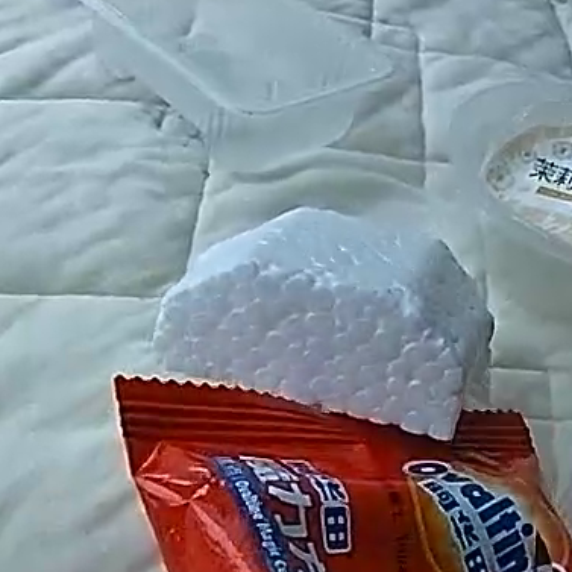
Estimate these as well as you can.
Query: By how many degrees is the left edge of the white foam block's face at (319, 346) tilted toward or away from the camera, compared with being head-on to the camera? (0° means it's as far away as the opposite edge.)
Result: Away by 5 degrees.
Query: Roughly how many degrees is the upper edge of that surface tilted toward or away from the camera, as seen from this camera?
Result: Toward by 5 degrees.
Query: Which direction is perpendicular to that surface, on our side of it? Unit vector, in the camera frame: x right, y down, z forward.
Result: x=-0.13, y=0.02, z=-0.99
